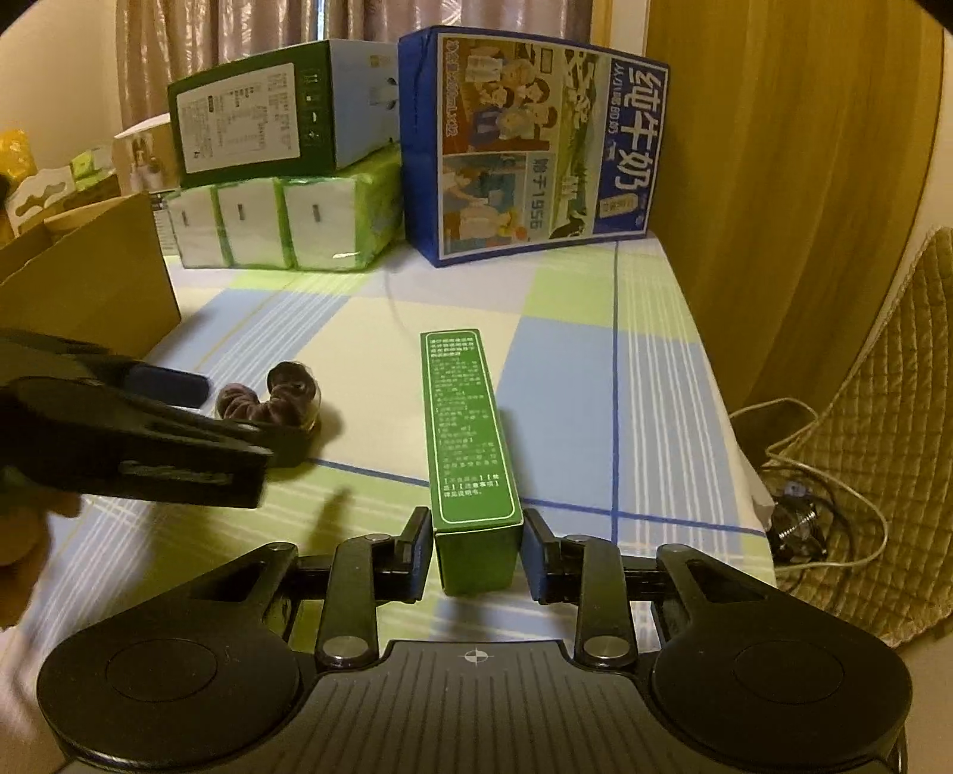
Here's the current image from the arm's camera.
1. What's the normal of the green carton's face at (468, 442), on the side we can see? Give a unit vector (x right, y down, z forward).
[-0.02, -0.75, -0.66]
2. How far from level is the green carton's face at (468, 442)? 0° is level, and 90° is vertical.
3 degrees
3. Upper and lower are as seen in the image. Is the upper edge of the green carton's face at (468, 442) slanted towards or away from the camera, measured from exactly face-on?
away
